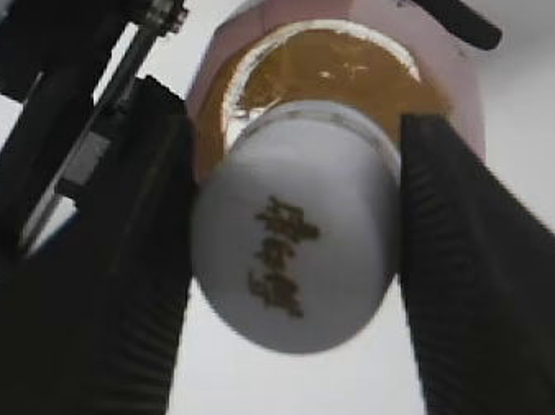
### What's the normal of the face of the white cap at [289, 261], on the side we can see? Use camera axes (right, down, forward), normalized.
(-0.21, 0.39, -0.89)

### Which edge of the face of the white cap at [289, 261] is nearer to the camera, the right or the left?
Right.

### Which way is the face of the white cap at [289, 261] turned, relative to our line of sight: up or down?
Down.

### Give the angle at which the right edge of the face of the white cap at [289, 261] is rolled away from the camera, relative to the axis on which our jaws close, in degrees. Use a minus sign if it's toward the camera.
-12

